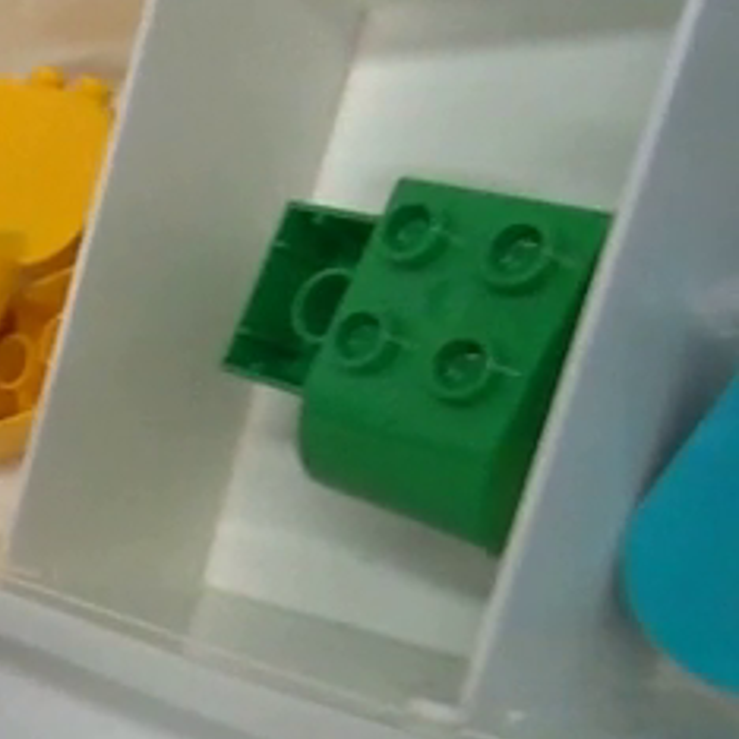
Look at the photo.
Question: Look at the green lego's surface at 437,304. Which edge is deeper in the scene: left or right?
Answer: the left edge

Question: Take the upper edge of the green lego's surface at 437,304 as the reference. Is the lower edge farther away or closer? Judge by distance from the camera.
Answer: closer

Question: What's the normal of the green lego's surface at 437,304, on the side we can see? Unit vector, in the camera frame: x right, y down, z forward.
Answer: x=-0.47, y=-0.23, z=-0.85

